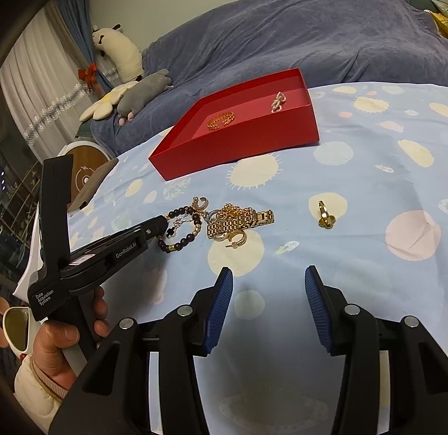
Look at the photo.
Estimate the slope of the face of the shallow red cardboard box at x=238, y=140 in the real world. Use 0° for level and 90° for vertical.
89°
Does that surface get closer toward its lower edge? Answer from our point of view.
No
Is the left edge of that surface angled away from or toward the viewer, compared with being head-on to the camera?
Away
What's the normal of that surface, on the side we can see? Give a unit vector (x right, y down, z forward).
[-0.18, 0.80, -0.57]
